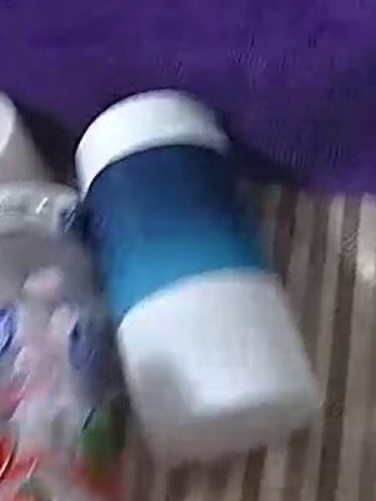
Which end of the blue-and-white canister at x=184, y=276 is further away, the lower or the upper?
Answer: The upper end
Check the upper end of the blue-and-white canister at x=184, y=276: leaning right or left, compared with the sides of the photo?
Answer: Left
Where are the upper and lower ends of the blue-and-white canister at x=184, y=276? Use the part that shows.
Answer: x=131, y=97 and x=242, y=453
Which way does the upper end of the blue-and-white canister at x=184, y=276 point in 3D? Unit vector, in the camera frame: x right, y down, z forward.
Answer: [-0.26, -0.83, 0.49]
